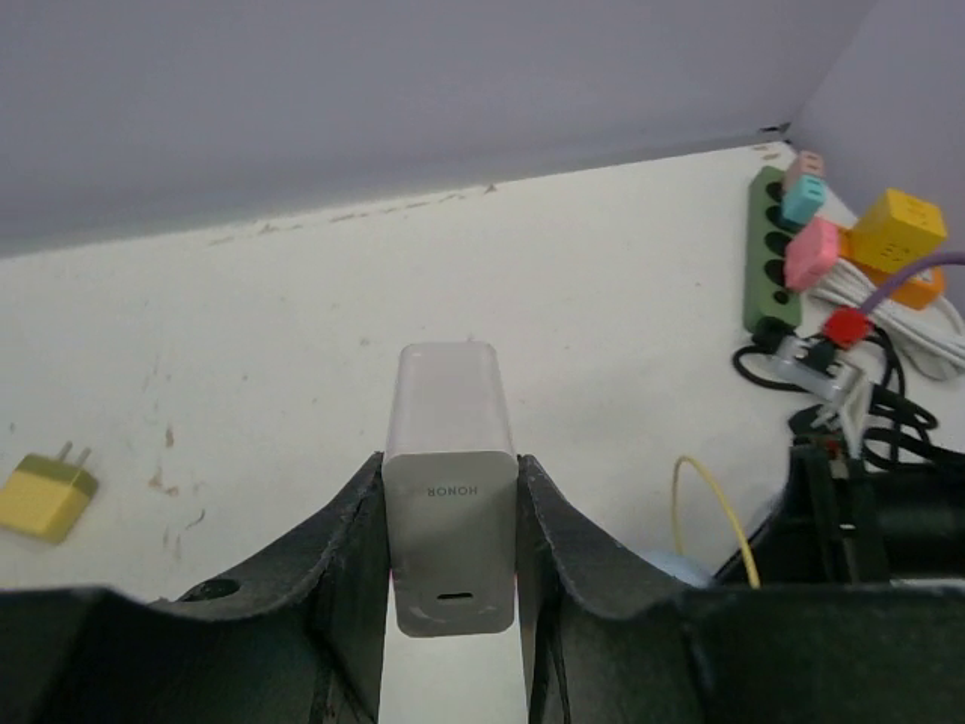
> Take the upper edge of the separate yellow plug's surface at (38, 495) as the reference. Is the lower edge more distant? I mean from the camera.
no
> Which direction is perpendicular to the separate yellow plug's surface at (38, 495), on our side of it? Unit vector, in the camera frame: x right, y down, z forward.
(0.16, -0.49, -0.86)
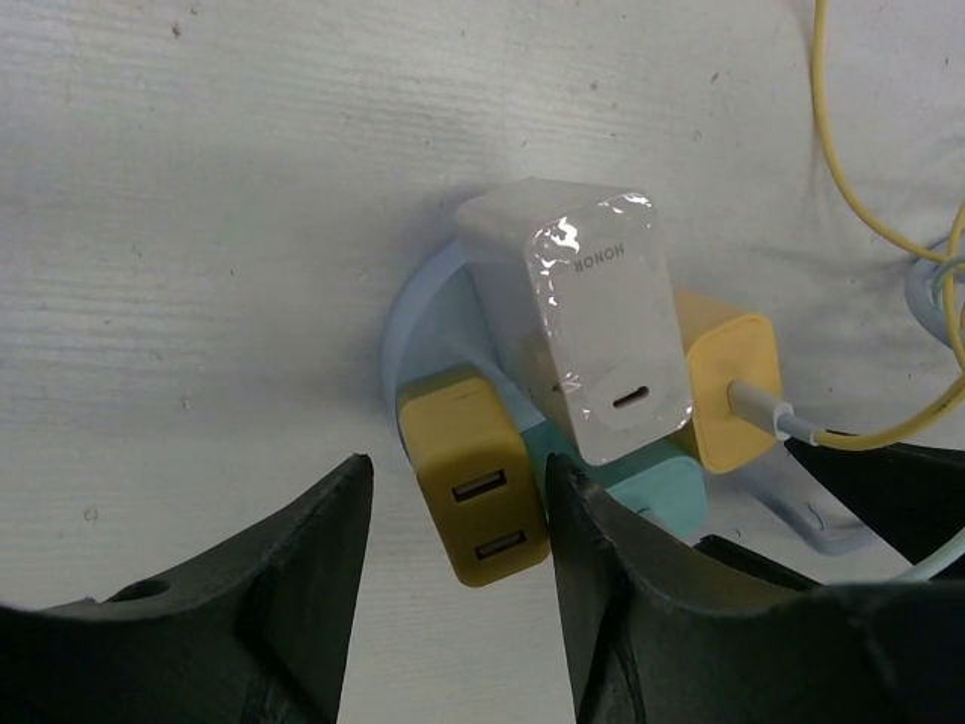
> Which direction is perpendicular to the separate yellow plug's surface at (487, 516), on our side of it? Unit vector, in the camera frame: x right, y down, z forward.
(0.21, 0.28, -0.94)
